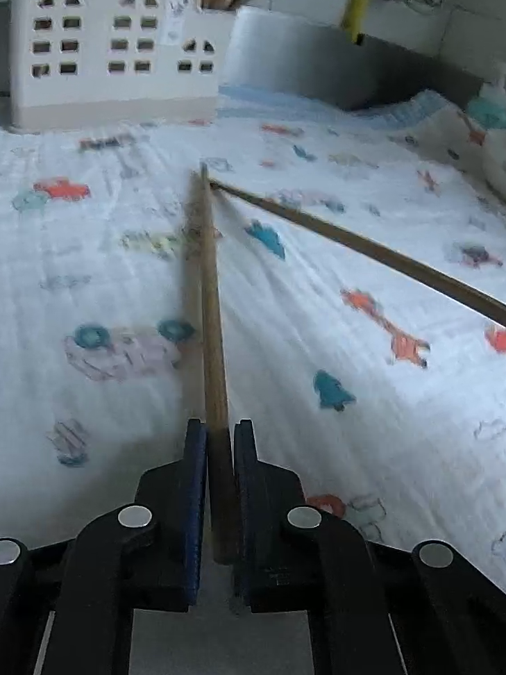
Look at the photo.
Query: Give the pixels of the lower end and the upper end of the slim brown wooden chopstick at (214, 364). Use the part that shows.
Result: (227, 563) and (202, 164)
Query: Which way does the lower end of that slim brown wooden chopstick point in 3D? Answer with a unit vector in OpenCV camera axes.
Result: x=0.11, y=0.73, z=-0.68
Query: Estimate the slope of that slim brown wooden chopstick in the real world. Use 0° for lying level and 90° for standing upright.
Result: 0°
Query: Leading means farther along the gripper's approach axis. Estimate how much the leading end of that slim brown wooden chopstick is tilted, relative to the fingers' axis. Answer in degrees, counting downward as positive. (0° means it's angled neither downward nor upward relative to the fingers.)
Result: -30
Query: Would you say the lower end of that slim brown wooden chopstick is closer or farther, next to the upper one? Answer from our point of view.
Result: closer
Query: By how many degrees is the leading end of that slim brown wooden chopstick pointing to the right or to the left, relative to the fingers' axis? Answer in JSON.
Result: {"direction": "left", "degrees": 4}
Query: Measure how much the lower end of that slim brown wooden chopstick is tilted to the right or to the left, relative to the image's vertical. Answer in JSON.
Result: {"direction": "right", "degrees": 4}
